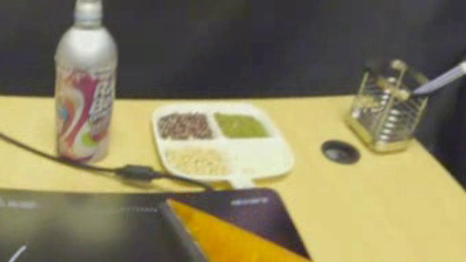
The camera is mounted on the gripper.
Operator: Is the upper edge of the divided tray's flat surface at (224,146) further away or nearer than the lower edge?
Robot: further away
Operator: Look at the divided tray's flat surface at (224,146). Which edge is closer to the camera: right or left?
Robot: left
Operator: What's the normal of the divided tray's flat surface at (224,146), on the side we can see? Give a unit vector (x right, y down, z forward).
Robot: [0.15, -0.82, -0.55]
